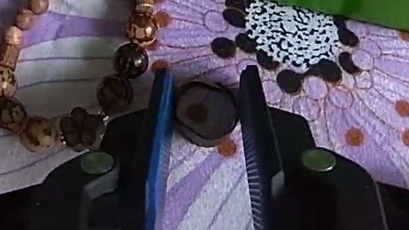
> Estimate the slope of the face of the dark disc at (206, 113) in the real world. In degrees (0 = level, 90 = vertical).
2°
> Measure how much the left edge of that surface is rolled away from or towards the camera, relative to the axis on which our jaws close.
2° away
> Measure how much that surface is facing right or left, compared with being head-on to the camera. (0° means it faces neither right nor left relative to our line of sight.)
2° left
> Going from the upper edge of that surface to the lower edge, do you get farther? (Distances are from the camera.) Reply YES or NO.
NO
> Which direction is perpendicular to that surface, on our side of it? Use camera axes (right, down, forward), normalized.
[-0.04, -0.37, -0.93]
